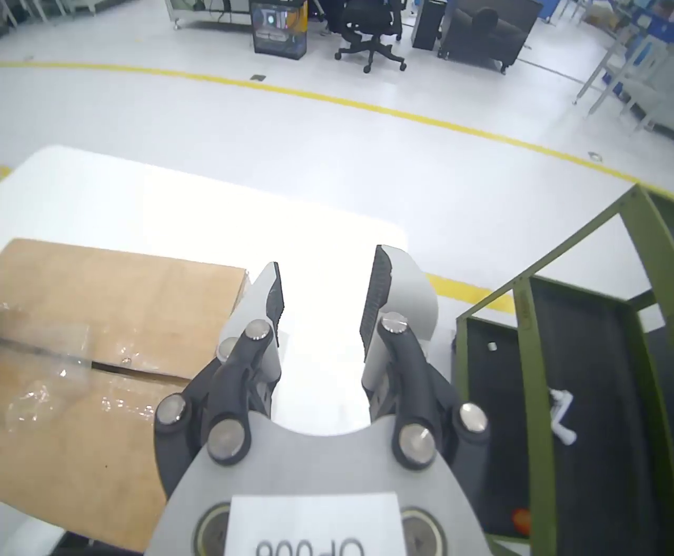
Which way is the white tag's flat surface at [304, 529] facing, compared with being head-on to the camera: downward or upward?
up
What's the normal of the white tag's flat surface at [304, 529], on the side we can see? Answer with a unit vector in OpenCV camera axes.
[0.02, -0.84, -0.54]
